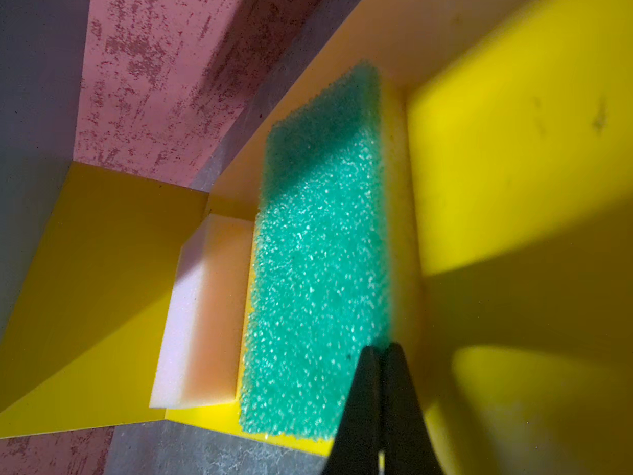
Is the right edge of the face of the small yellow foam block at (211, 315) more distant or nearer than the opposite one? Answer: more distant
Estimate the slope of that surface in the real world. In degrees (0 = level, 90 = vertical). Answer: 90 degrees
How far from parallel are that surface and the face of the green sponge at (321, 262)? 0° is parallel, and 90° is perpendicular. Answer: 80 degrees
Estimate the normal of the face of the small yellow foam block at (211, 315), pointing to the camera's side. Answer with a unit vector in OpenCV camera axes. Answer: x=0.49, y=-0.26, z=-0.83
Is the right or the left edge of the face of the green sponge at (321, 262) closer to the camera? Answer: the right edge
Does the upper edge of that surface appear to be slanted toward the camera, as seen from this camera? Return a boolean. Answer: false
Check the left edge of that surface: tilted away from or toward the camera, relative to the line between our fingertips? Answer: away from the camera
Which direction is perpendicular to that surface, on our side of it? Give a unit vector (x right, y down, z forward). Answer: x=-0.77, y=-0.17, z=-0.62
